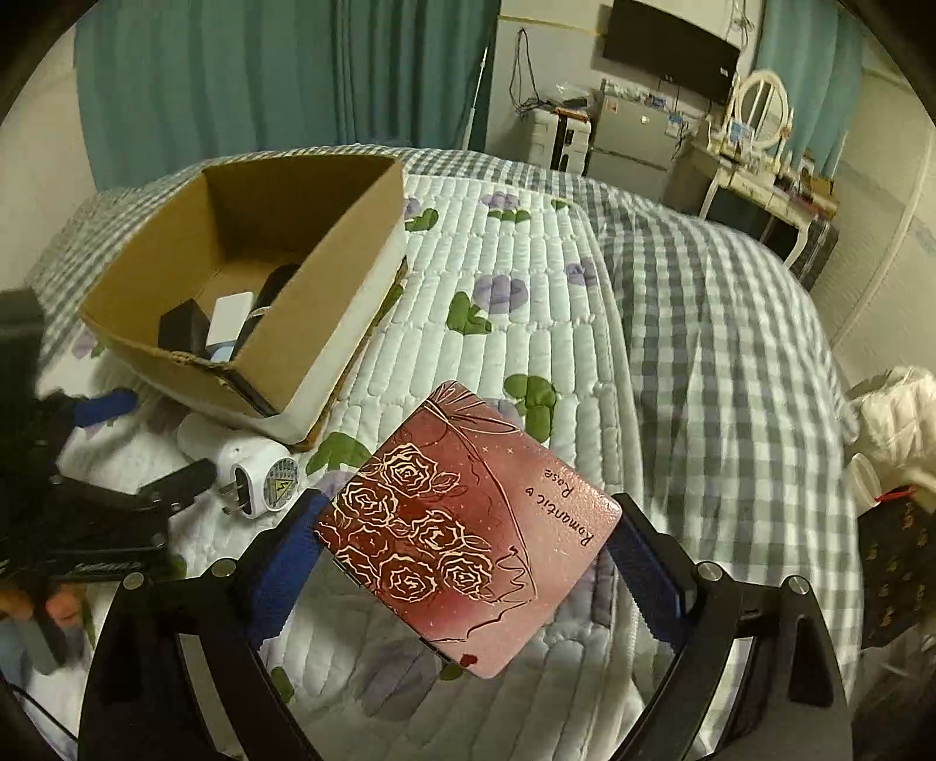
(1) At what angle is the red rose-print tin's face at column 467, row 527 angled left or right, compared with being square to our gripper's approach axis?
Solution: 0 degrees
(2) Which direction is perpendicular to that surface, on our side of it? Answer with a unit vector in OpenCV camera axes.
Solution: [0.00, -0.49, -0.87]
